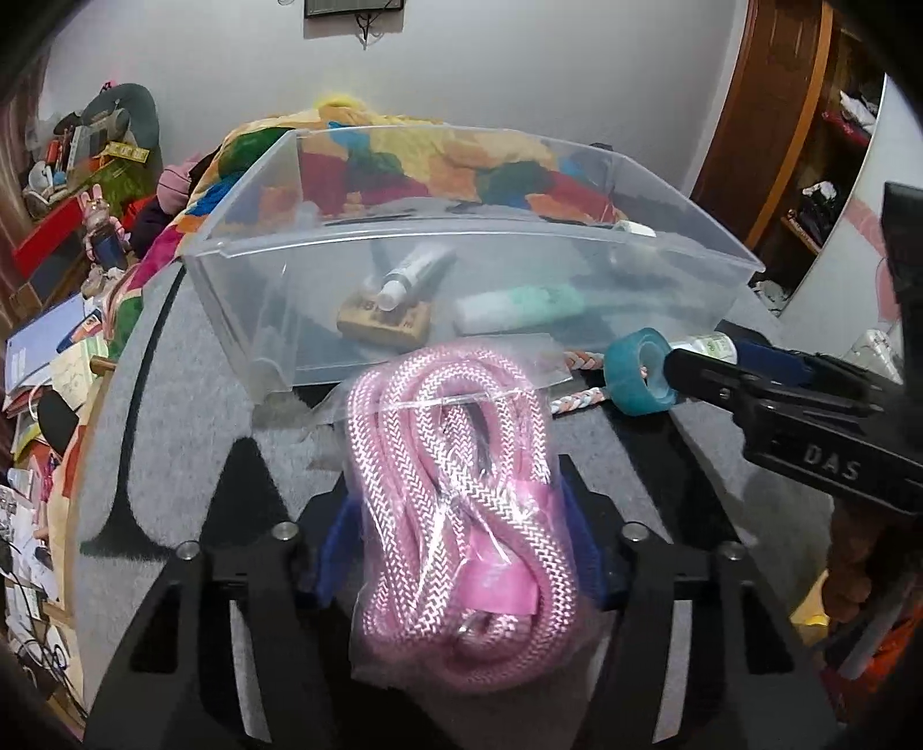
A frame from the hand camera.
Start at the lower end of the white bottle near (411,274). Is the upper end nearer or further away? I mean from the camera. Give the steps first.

Ends: upper (443,240); lower (380,308)
Axis, lower to upper (right, down, forward): x=0.67, y=-0.53, z=-0.52
Result: Nearer.

